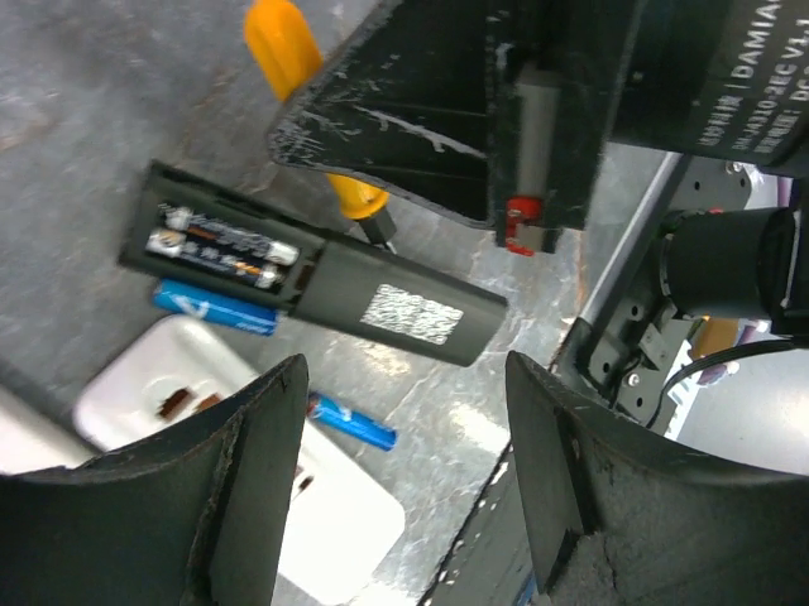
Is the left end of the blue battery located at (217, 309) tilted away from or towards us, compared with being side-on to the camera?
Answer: towards us
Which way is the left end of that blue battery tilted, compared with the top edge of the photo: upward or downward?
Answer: upward
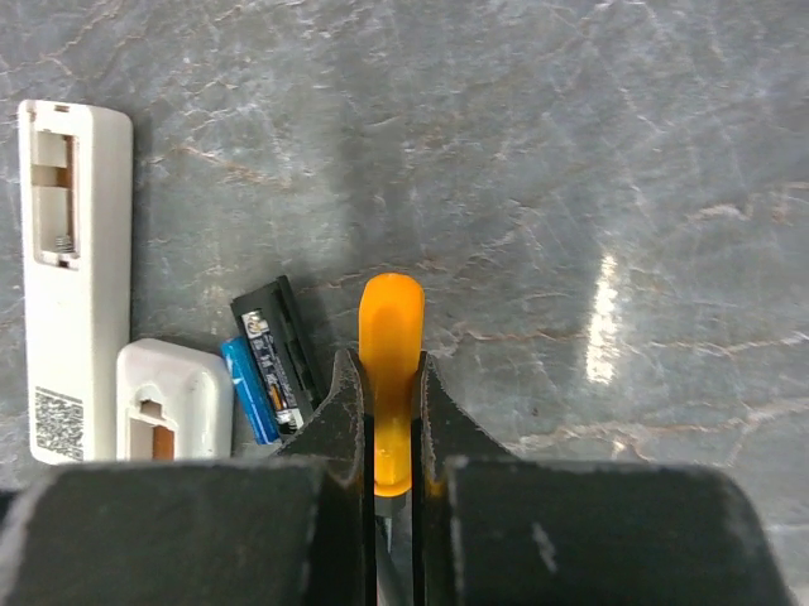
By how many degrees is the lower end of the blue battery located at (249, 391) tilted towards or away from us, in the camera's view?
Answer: 5° away from us
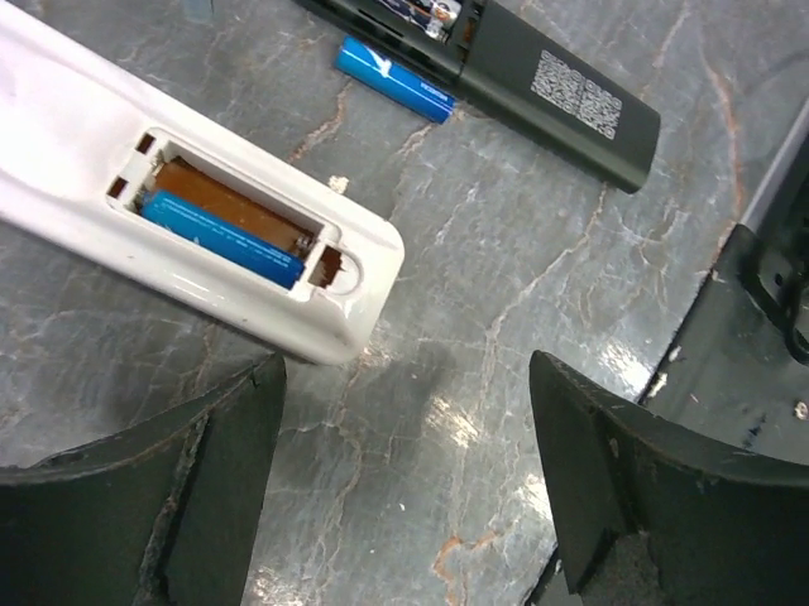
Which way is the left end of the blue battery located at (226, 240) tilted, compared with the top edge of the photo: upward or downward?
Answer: upward
